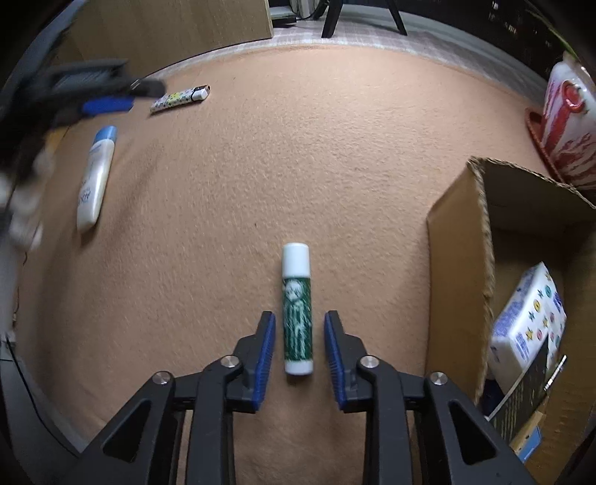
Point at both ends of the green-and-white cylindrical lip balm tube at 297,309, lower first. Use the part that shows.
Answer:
298,376 and 296,242
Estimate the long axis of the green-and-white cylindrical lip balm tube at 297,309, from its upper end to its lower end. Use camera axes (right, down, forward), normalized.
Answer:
[0.01, 0.95, -0.32]
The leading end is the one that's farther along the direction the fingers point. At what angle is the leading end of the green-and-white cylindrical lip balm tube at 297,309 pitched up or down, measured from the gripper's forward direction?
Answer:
Up by 60 deg
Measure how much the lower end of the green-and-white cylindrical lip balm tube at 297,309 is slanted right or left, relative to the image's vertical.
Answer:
Right by 1 deg
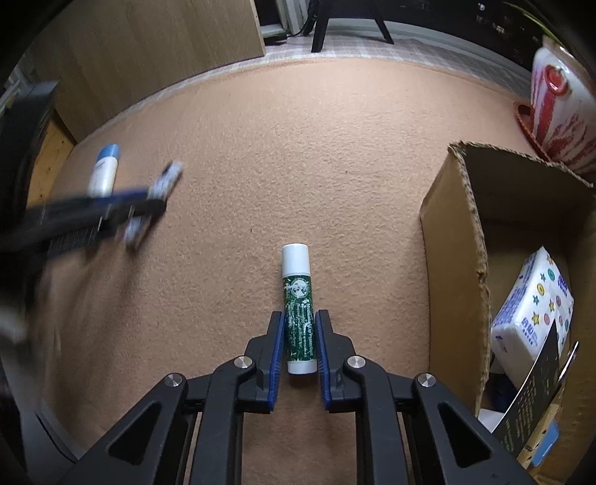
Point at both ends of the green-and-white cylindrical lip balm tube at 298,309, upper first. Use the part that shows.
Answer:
294,243 and 303,374
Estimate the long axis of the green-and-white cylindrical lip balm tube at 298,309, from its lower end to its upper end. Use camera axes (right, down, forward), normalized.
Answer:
[-0.07, -0.91, 0.41]
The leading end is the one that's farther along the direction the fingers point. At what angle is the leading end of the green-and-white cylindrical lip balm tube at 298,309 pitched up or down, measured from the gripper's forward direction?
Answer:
Up by 55 deg
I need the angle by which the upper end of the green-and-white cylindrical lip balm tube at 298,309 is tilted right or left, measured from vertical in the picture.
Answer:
Left by 4 deg
